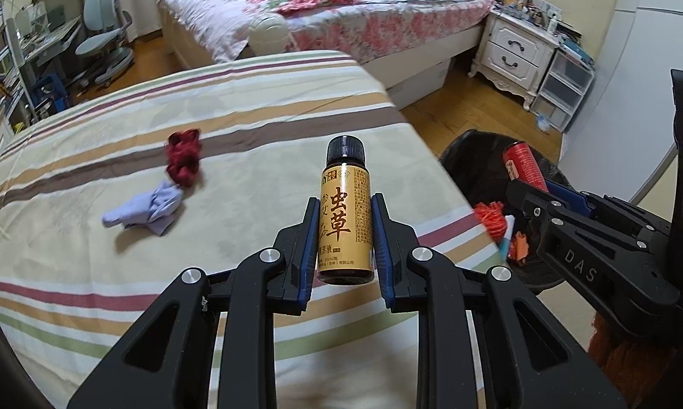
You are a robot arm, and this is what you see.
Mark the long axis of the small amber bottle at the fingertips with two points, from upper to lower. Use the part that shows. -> (344, 135) and (345, 285)
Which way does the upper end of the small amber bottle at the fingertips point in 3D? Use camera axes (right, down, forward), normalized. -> [0.00, -0.90, 0.44]
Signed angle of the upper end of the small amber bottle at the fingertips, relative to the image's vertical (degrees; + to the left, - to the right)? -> 1
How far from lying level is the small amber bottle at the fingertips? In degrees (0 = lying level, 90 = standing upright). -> 7°.
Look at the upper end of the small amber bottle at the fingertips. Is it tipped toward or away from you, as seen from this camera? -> Away.
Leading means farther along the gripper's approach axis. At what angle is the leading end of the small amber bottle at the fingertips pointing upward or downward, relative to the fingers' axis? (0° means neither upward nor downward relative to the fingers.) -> 35° up.
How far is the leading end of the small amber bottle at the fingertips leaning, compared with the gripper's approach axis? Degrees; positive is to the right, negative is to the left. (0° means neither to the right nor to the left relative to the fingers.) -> 0
